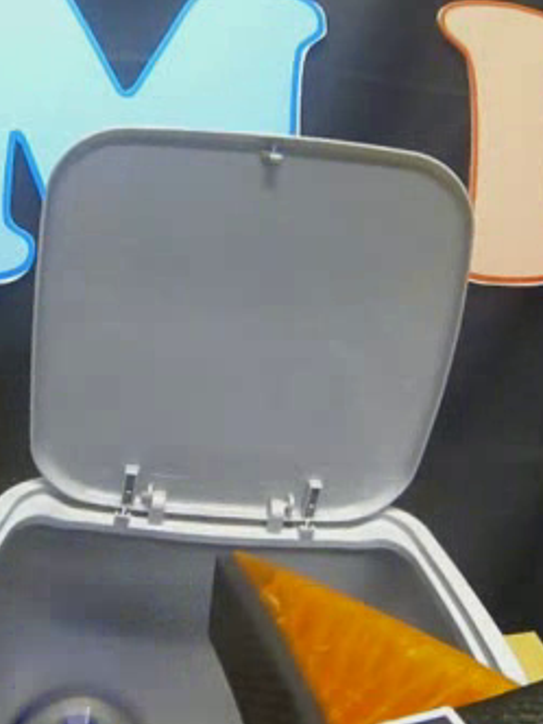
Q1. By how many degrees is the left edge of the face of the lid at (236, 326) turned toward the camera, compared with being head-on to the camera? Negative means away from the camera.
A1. 7

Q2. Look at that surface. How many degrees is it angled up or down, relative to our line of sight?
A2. 17 deg down

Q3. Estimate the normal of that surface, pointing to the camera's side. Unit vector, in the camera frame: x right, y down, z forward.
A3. x=0.17, y=0.35, z=-0.92

